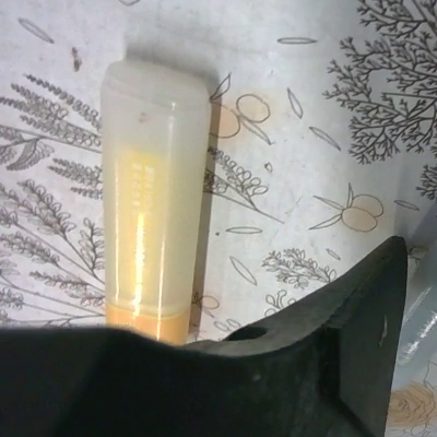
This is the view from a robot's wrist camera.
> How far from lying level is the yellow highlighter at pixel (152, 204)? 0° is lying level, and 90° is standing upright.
3°.
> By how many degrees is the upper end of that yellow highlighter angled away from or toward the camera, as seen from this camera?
43° toward.
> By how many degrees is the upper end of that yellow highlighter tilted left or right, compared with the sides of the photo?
3° right.
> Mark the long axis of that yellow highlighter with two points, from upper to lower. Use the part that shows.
(159, 64) and (145, 348)
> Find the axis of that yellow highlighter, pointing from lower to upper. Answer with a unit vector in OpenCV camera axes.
x=0.09, y=-0.75, z=-0.65
